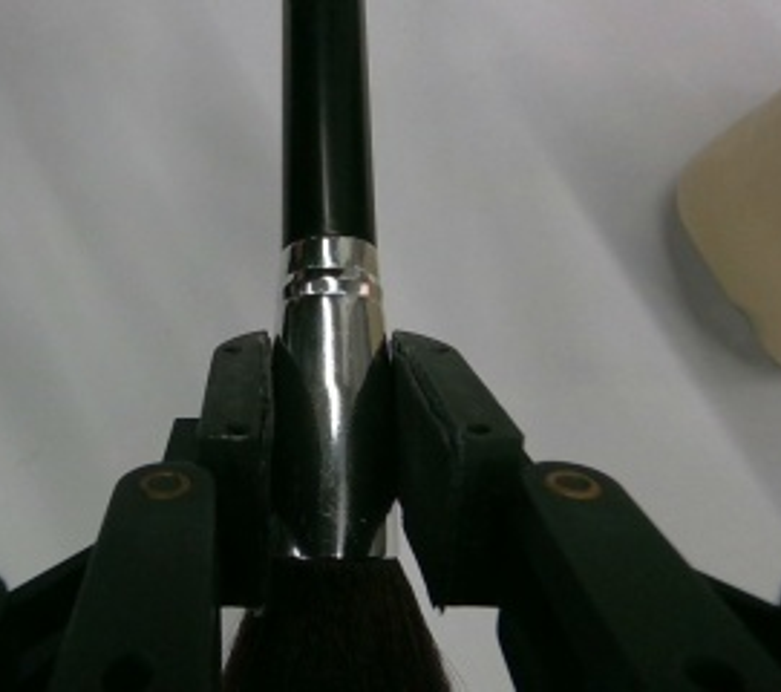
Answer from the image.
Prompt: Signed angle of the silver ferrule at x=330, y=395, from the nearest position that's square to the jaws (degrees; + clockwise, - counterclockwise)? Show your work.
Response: Ends: upper x=328, y=237; lower x=333, y=558
Axis, lower to upper (right, down, forward): (-0.03, -0.98, 0.19)
Fingers: (-0.18, -0.31, 0.93)
Result: 0

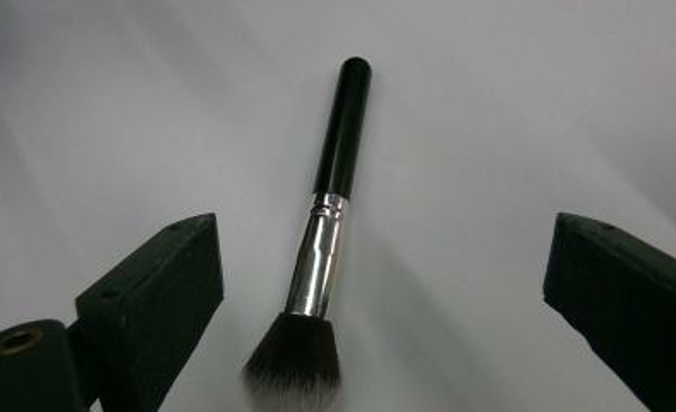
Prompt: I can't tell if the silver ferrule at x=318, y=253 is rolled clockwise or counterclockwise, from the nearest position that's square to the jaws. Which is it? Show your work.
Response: Ends: upper x=331, y=193; lower x=305, y=315
Axis, lower to upper (right, down, forward): (0.18, -0.90, 0.40)
Fingers: (0.03, -0.31, 0.95)
Result: clockwise

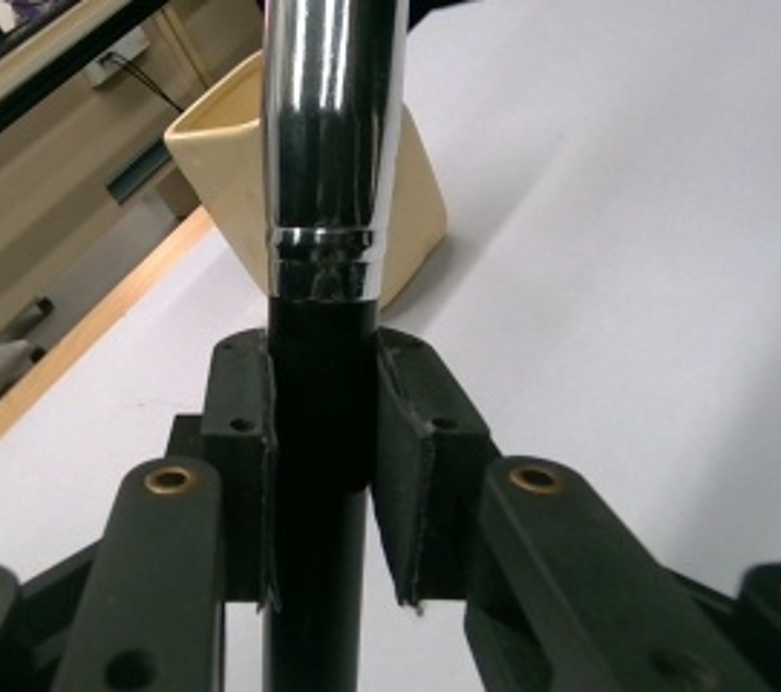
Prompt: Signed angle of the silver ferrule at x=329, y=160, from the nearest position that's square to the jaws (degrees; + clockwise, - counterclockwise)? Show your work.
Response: Ends: upper x=336, y=1; lower x=324, y=301
Axis, lower to upper (right, down, forward): (0.06, -0.98, -0.19)
Fingers: (-0.20, -0.30, 0.93)
Result: 1

